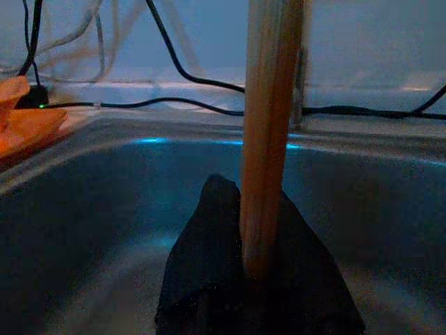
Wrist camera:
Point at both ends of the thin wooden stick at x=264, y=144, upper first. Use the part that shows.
x=274, y=0 and x=254, y=279

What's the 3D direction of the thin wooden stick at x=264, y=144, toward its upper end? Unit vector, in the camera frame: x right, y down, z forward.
(0.05, -0.98, -0.18)

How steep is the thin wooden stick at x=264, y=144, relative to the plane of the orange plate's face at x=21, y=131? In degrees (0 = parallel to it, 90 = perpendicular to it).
43 degrees

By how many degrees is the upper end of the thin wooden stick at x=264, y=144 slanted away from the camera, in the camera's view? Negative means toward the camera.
-7

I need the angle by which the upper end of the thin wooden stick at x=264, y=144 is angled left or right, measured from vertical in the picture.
right by 4 degrees

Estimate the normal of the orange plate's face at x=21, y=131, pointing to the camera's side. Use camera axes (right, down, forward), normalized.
(0.40, -0.54, -0.74)

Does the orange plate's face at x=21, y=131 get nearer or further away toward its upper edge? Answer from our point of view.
further away

